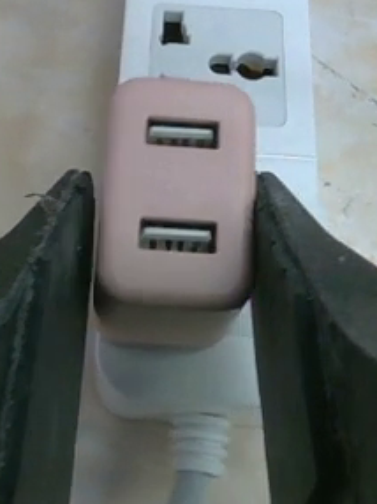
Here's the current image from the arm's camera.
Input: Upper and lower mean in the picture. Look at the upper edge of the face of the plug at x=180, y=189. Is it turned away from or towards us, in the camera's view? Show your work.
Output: Normal (right, down, forward): [0.09, -0.22, -0.97]
Result: Away from us
